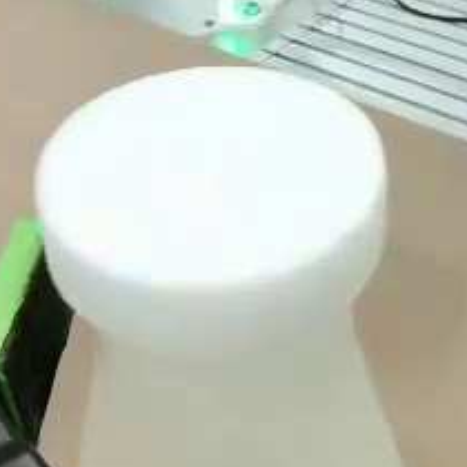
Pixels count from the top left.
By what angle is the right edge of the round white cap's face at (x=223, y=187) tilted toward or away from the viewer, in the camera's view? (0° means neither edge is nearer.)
6 degrees toward.
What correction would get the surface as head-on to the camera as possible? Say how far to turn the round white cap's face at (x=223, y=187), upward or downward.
Turn it 51 degrees down.
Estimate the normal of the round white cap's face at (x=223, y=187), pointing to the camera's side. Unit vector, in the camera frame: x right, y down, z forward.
(-0.06, -0.73, -0.68)
